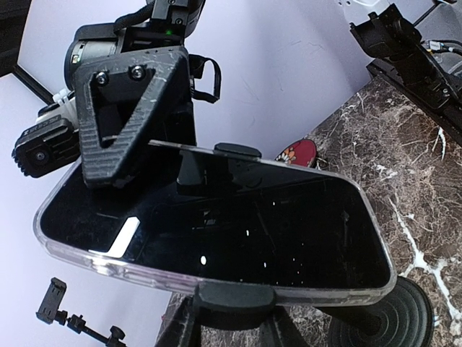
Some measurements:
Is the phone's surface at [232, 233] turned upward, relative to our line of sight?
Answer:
Yes.
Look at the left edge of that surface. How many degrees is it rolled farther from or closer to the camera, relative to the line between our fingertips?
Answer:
Closer by 11°.
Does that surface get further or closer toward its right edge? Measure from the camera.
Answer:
Further.
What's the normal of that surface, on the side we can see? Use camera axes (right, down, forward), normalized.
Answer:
(0.18, -0.75, -0.64)
